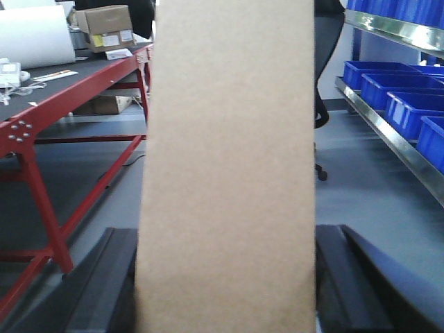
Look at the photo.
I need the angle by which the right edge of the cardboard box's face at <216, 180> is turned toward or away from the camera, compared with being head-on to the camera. toward by 2°
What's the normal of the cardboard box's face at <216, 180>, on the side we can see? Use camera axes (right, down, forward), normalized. (-0.01, -0.14, -0.99)
